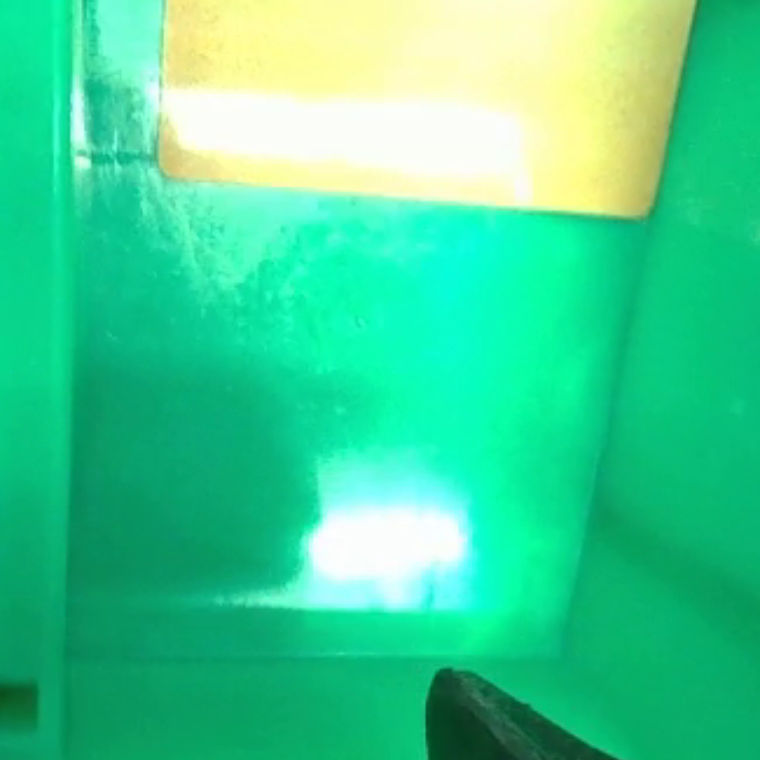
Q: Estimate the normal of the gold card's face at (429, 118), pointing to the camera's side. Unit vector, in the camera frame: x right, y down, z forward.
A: x=0.27, y=0.20, z=-0.94
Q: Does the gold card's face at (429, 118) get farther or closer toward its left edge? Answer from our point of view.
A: Closer.
